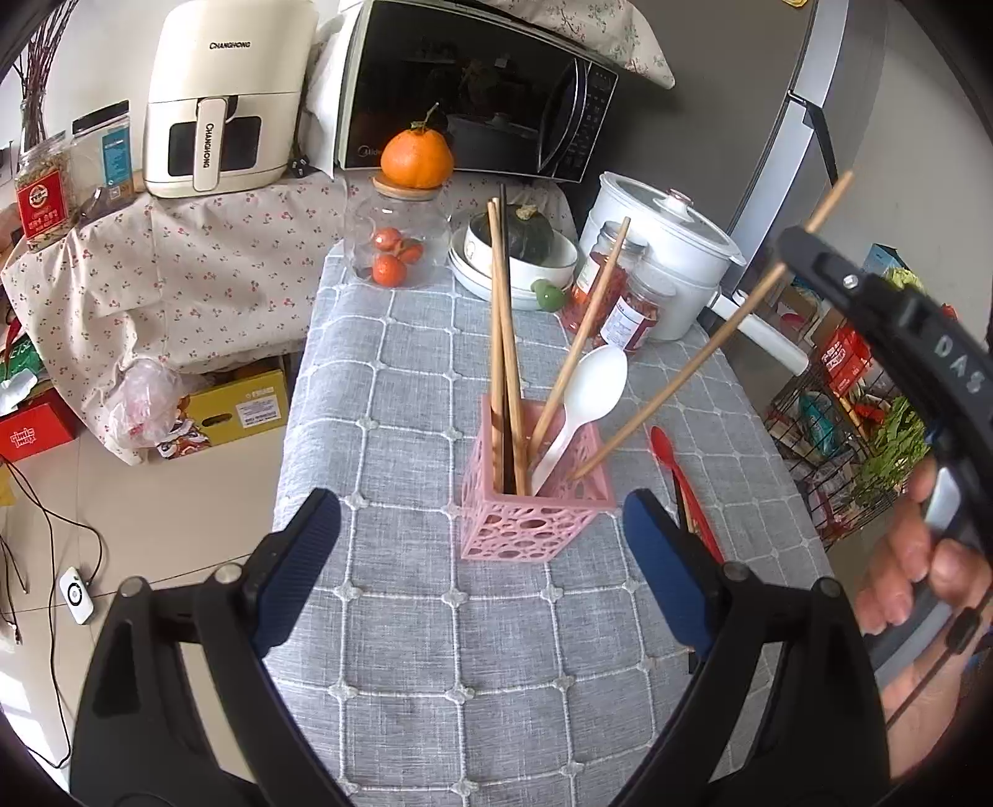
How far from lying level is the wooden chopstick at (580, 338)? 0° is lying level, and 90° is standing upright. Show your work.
Ends: upper (628, 217); lower (527, 458)
Axis, lower to upper (right, down, forward): (0.36, -0.89, -0.28)
Up: (0.27, -0.64, -0.72)
Result: 60 degrees

